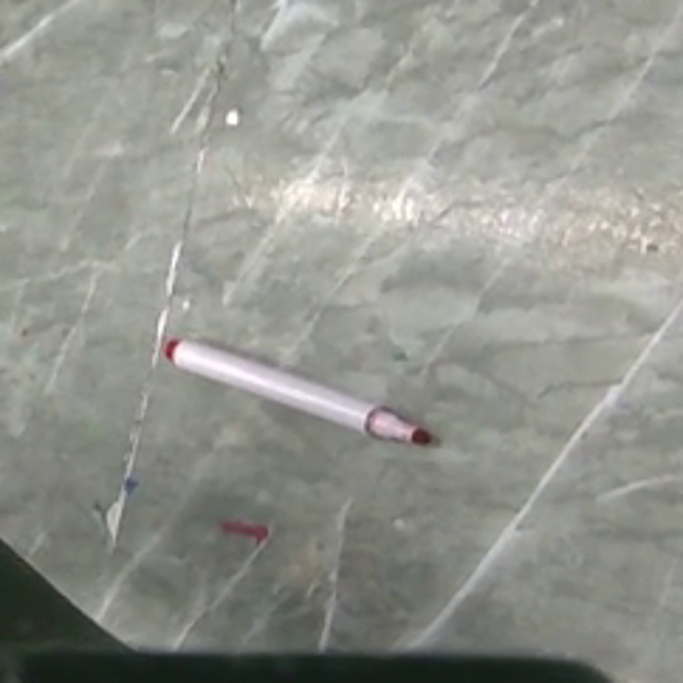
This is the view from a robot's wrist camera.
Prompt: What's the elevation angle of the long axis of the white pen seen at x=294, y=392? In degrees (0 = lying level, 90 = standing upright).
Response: 0°

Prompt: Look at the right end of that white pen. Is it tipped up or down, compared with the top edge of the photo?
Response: Down

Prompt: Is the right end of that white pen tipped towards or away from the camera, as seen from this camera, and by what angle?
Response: 29° towards

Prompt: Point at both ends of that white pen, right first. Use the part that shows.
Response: x=433, y=441 and x=165, y=345

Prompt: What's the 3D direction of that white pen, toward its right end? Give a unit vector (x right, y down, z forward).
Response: (0.84, 0.28, -0.46)

